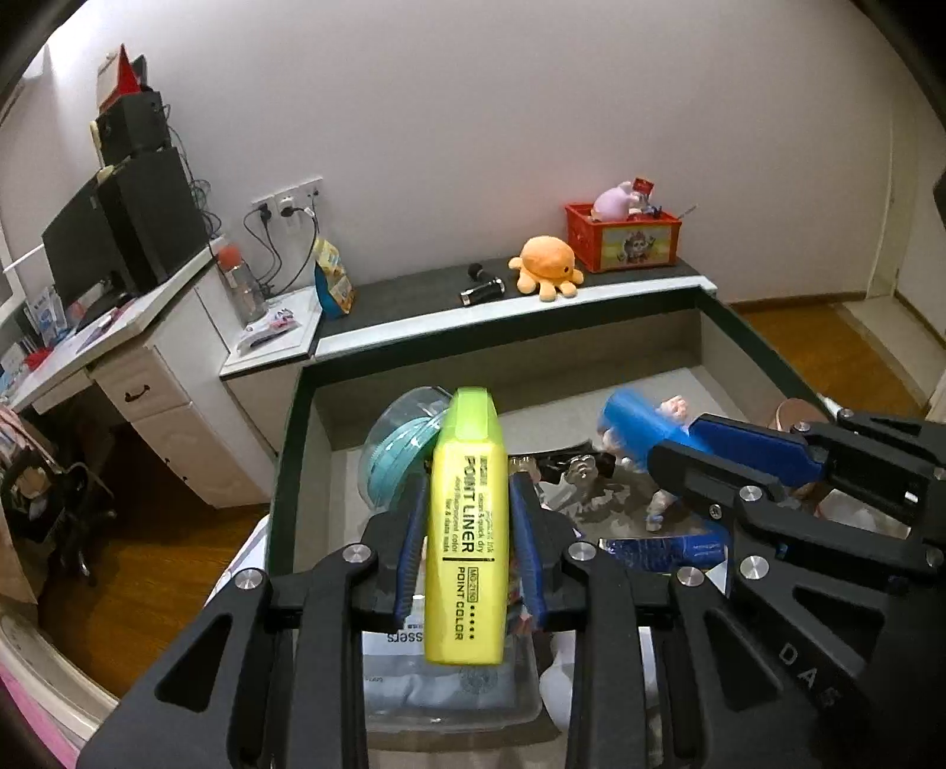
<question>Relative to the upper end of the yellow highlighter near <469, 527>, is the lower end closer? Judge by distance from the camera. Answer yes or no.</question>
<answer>yes</answer>
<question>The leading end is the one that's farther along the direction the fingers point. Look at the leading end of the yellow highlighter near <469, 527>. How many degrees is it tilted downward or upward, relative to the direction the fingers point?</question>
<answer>up by 31 degrees</answer>
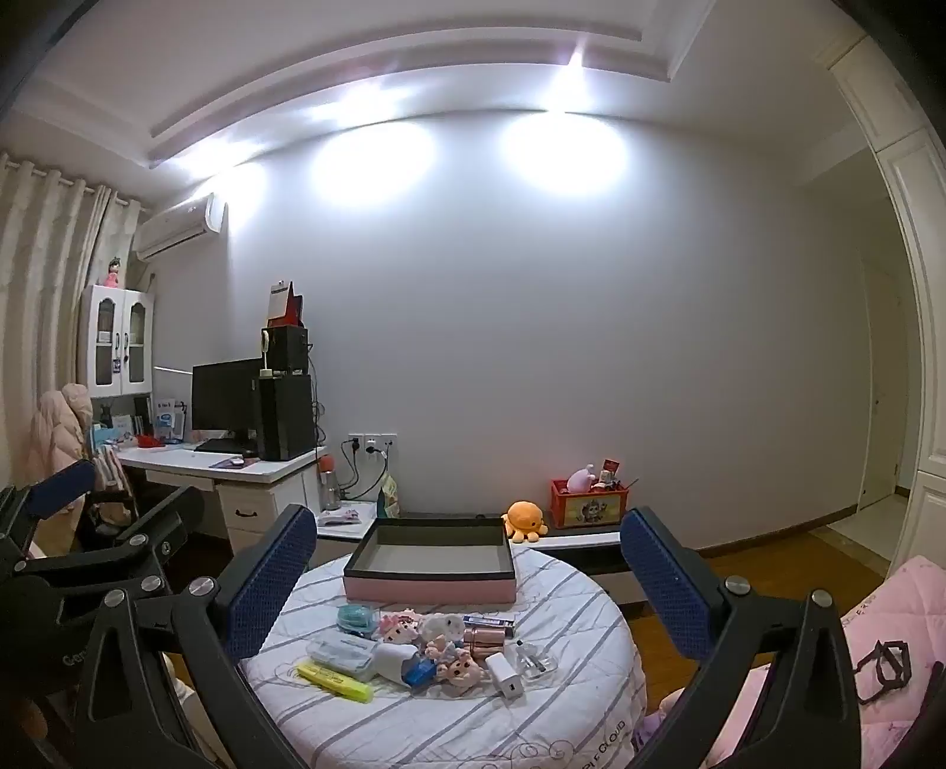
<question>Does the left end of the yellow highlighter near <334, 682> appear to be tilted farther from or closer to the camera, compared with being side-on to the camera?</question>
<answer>farther</answer>
